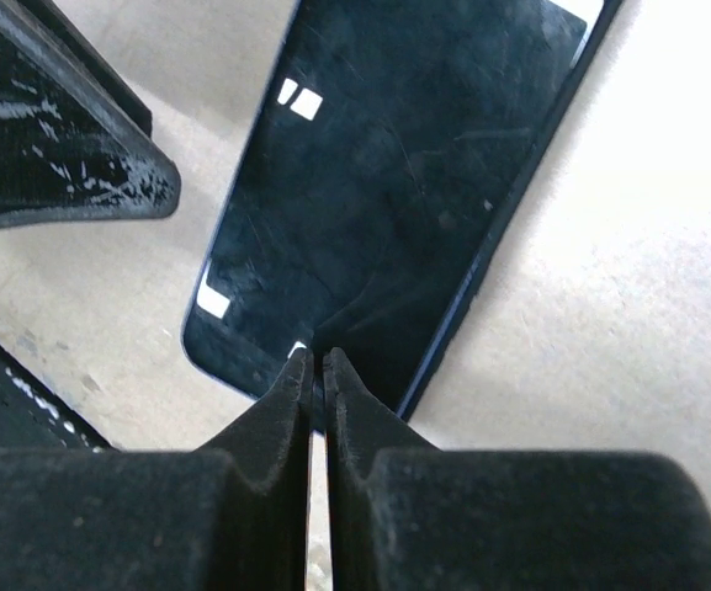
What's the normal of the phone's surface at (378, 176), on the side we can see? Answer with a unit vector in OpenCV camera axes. x=-0.26, y=0.16, z=-0.95
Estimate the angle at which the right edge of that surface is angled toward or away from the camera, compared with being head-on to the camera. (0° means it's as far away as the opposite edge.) 13 degrees toward.
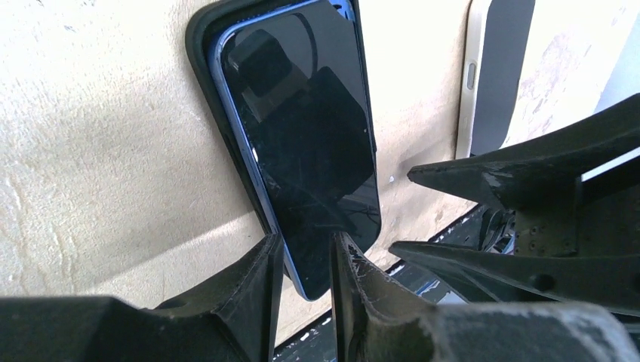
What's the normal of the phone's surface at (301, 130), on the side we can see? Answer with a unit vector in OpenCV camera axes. x=0.59, y=0.35, z=-0.72
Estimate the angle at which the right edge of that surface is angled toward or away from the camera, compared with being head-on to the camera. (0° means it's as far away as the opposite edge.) 35 degrees away.
